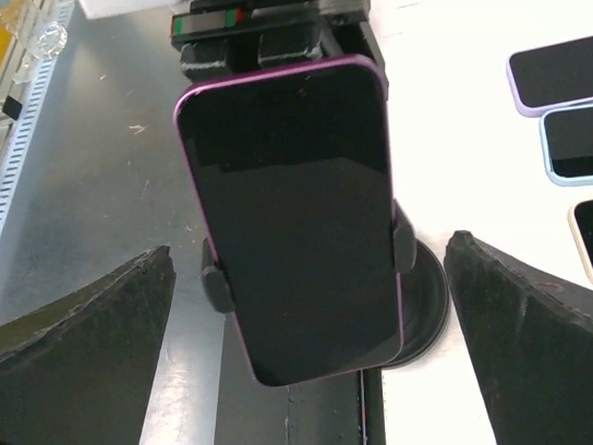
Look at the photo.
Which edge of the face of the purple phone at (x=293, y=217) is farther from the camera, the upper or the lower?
Lower
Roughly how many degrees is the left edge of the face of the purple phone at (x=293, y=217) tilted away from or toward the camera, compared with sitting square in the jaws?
Toward by 1 degree
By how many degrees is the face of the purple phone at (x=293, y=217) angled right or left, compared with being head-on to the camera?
Left by 1 degree
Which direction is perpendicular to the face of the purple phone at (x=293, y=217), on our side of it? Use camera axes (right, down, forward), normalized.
x=-0.02, y=0.48, z=-0.88
